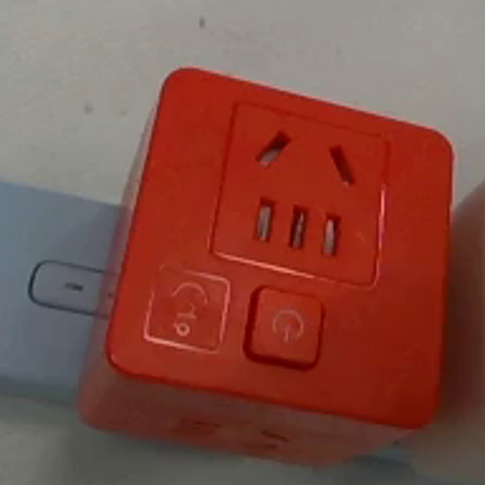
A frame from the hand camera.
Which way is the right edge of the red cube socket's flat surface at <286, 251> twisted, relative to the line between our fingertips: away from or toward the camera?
away
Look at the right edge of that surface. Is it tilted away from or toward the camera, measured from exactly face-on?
away
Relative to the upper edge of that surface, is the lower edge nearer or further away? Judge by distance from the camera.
nearer
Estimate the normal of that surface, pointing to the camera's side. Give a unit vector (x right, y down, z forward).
[0.25, -0.27, -0.93]
